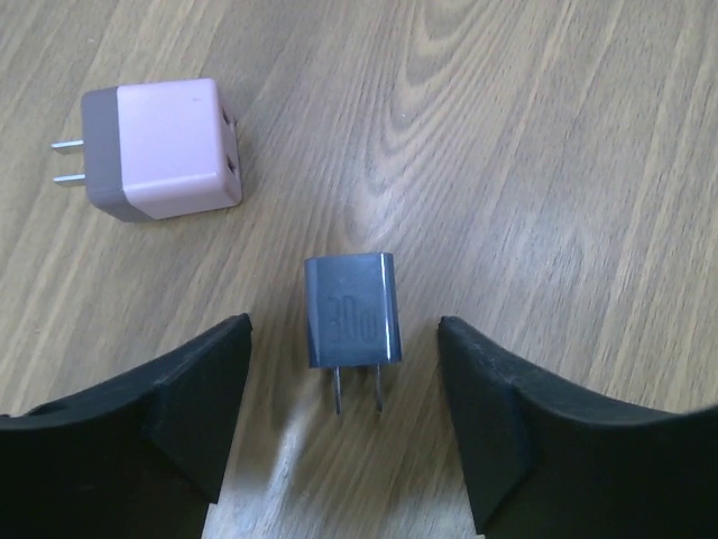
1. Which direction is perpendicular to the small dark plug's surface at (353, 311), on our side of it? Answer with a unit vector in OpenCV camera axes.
x=-0.03, y=-0.17, z=-0.99
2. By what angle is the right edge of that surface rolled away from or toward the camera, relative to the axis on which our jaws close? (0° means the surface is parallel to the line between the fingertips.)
1° toward.
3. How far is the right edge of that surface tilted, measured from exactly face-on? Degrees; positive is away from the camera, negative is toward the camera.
-2
